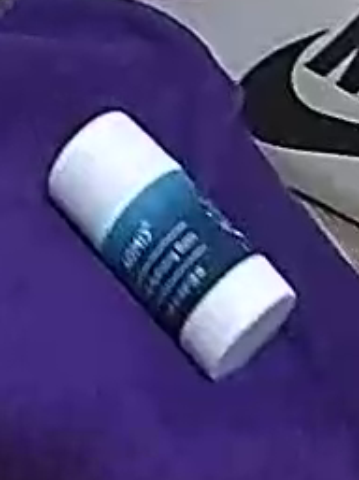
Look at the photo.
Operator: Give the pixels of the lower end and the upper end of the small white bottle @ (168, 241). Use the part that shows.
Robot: (260, 349) and (71, 137)
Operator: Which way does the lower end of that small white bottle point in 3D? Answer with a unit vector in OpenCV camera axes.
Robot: [0.66, 0.69, -0.28]
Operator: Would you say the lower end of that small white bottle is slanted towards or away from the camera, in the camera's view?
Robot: Towards
